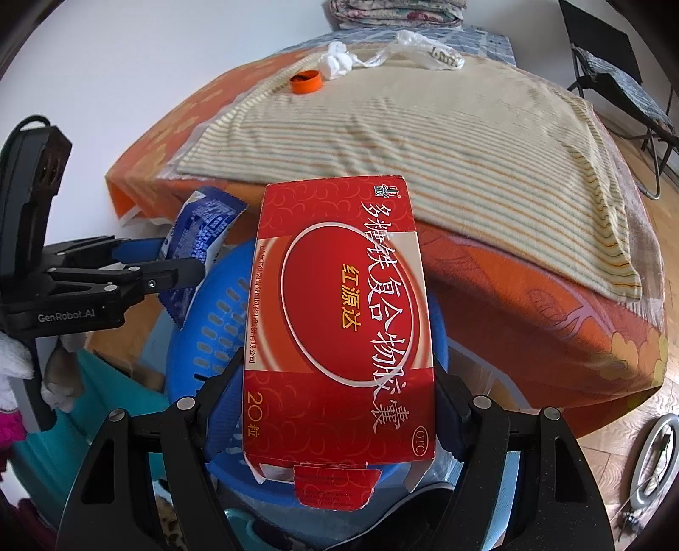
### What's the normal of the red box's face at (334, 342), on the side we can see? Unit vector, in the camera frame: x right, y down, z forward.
x=-0.08, y=-0.43, z=-0.90

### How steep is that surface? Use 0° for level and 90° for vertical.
6 degrees

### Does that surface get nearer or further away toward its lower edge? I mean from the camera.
Nearer

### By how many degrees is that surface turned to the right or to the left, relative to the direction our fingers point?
Left by 8 degrees

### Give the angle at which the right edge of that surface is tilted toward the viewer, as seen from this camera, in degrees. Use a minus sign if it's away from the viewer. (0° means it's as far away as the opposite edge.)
6

